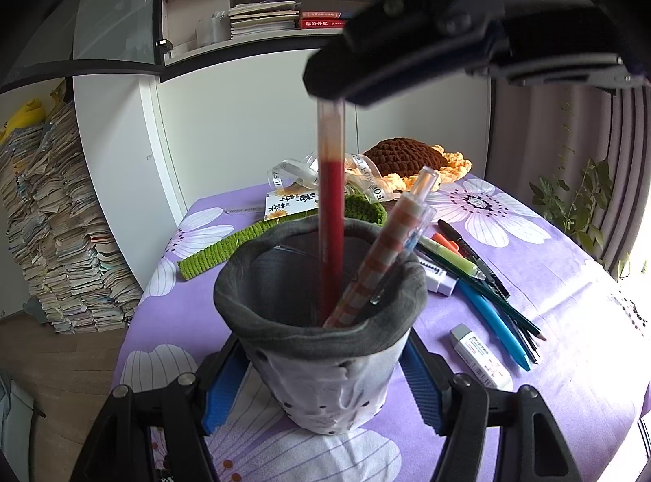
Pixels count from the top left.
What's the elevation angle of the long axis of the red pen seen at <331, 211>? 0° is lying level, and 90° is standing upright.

81 degrees.

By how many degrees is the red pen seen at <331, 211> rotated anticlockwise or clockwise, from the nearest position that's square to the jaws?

0 degrees.

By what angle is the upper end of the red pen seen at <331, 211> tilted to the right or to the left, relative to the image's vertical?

Right by 1 degree.

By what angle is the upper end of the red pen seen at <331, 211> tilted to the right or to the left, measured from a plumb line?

Right by 5 degrees.

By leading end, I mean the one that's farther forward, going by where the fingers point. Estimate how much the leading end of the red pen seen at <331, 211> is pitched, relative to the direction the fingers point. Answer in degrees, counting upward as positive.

-75

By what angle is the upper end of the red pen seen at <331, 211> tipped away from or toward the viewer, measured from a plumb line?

Away by 8 degrees.

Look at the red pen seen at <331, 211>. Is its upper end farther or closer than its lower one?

Closer.

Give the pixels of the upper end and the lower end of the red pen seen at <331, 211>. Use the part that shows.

<333, 99> and <330, 325>

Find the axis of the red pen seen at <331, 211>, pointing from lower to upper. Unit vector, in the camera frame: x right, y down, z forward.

(0.00, -0.91, -0.41)

